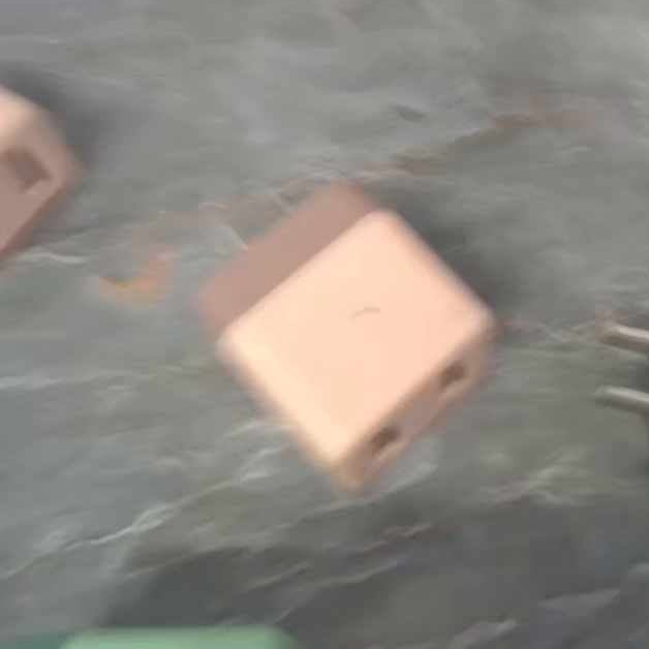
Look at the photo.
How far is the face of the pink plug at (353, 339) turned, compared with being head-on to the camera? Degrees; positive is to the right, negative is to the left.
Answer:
-8
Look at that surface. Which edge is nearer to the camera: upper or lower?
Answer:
the lower edge
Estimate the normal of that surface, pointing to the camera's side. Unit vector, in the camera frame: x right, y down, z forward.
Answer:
(-0.17, -0.42, -0.89)
